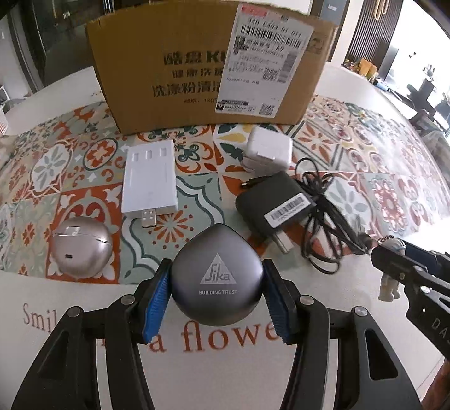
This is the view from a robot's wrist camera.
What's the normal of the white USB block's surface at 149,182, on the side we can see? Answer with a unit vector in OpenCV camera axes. (0.09, -0.44, -0.89)
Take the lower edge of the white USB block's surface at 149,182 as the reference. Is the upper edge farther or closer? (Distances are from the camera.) Farther
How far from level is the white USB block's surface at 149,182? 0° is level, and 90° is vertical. 2 degrees
